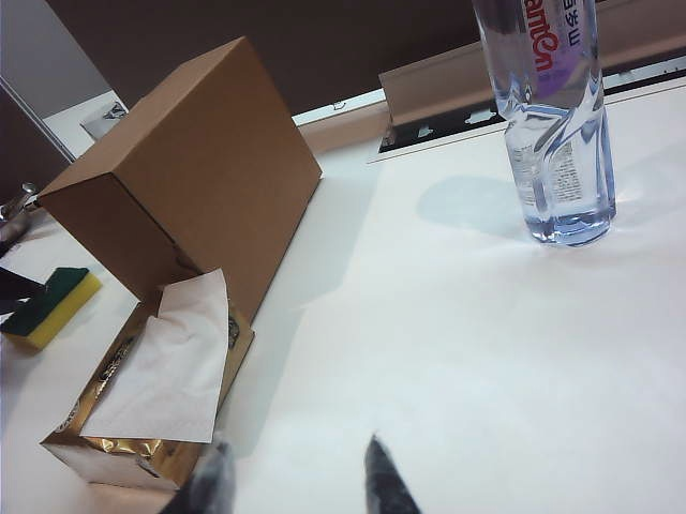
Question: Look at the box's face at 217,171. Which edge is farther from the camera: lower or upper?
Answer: Upper.

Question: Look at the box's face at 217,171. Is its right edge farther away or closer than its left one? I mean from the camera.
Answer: Farther away.

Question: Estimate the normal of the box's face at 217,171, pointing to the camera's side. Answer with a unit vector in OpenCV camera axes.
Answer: [0.87, -0.13, -0.47]

